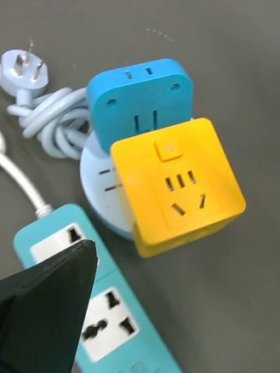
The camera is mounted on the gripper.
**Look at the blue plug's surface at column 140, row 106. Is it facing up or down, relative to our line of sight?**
down

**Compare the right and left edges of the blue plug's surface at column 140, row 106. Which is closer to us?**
left

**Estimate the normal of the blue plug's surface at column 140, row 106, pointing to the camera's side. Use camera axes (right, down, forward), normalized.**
[0.34, 0.76, -0.55]

